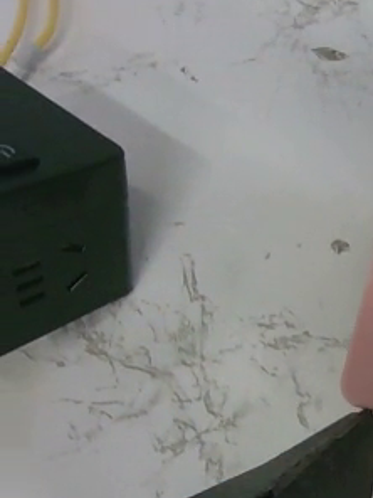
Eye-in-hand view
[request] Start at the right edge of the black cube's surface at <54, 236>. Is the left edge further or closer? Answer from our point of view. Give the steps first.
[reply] Normal (right, down, forward): [0.68, 0.47, -0.57]
Result: Closer
